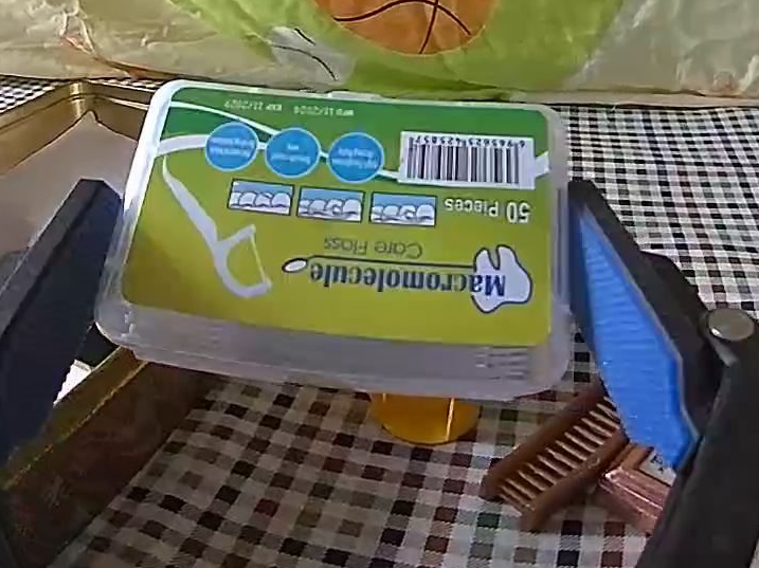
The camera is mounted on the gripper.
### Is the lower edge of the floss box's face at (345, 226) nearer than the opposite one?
yes

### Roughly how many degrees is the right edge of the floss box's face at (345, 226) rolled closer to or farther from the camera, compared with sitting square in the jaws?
closer to the camera by 4 degrees

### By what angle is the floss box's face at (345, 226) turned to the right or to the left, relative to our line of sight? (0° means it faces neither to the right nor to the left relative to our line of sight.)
to the left by 3 degrees

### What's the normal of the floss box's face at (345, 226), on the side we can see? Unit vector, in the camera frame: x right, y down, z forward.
[0.00, -0.25, -0.97]

